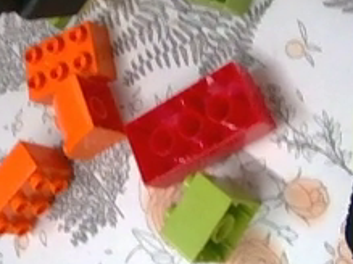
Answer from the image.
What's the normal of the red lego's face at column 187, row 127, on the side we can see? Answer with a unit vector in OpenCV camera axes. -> (-0.43, -0.14, -0.89)
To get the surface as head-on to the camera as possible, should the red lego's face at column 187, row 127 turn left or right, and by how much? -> turn it right by 25°
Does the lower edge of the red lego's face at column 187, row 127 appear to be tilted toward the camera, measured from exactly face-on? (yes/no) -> yes
